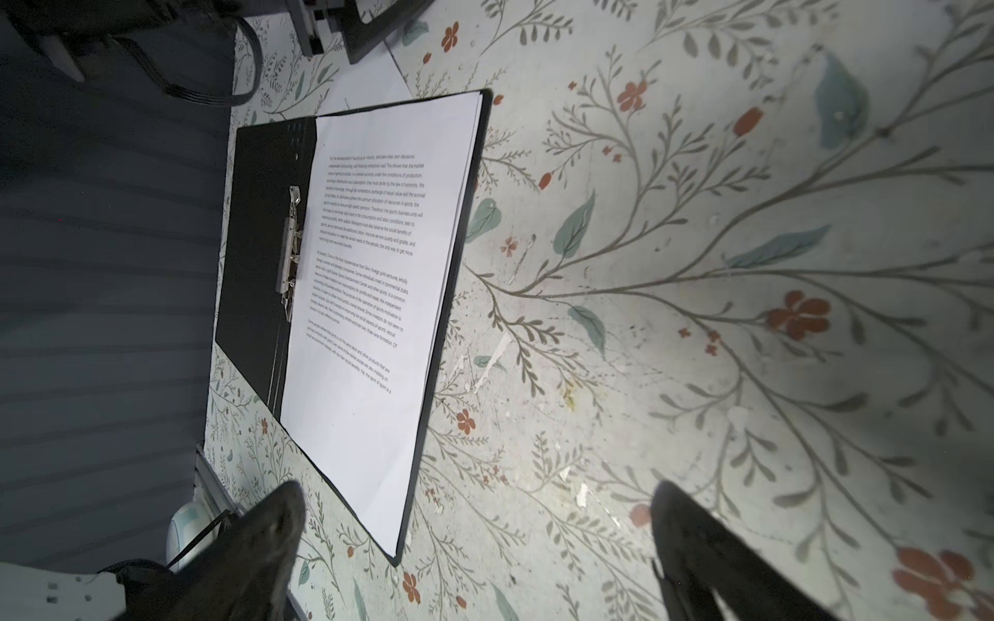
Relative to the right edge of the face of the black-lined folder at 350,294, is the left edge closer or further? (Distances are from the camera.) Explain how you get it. Normal (right, down, forward): x=-0.60, y=-0.02, z=-0.80
Result: Further.
